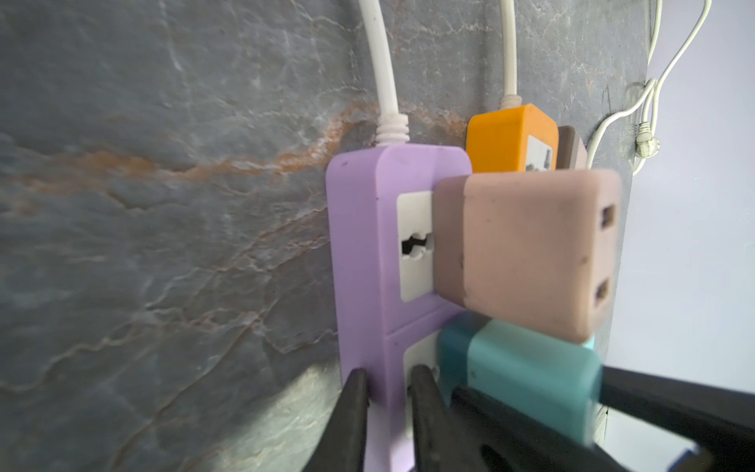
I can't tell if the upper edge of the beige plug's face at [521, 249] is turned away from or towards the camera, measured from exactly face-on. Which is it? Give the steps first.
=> Normal (right, down, forward): x=-0.74, y=0.12, z=-0.67
Result: towards the camera
